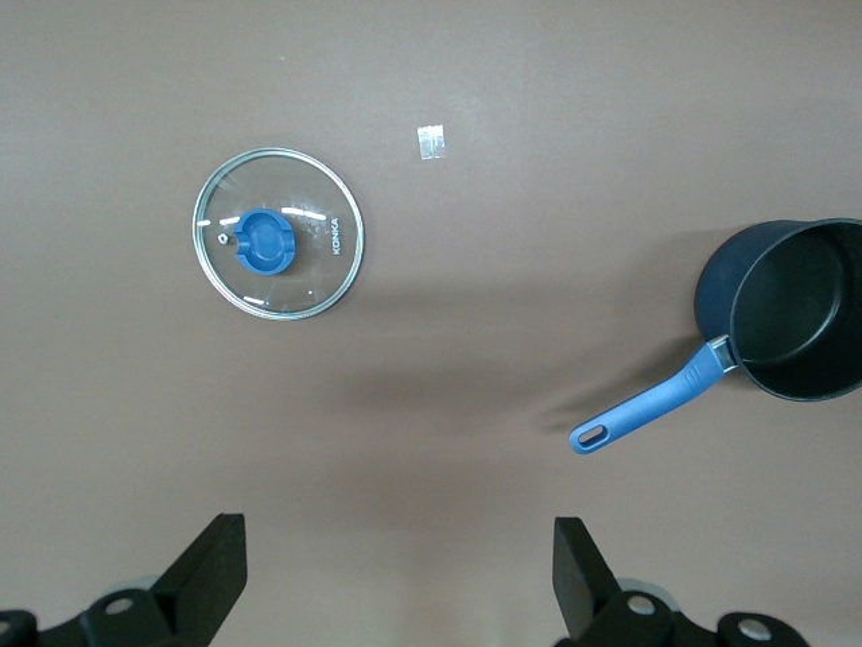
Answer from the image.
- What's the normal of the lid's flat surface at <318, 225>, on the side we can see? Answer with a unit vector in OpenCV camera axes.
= x=-0.02, y=0.23, z=-0.97
